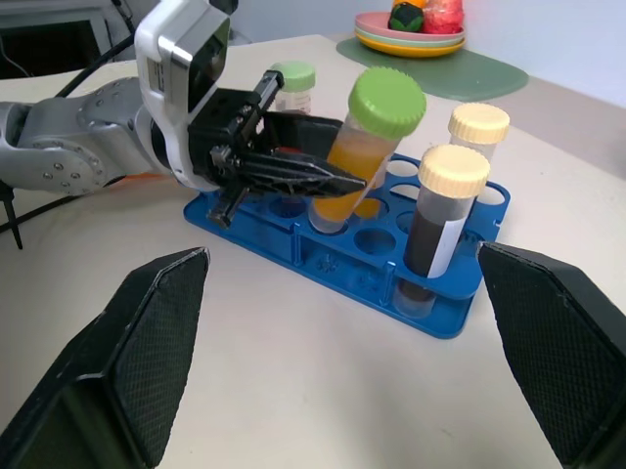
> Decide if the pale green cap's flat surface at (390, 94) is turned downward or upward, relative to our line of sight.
up
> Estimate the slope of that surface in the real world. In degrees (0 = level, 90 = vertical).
23°
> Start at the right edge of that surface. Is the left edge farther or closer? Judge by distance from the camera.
closer
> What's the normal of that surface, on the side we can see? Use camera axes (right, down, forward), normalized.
x=0.21, y=-0.45, z=-0.87
